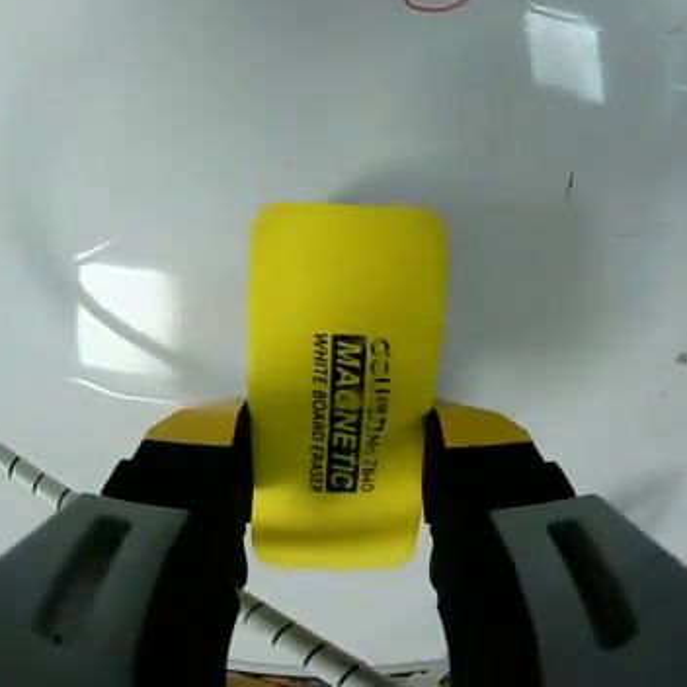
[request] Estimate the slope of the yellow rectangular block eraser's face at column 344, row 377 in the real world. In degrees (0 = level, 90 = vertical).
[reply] 4°
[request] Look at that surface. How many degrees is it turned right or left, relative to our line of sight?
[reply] right by 3°
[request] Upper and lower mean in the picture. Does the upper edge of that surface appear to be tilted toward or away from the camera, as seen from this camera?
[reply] toward the camera
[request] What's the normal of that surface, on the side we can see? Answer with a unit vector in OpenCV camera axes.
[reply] [0.05, 0.20, -0.98]
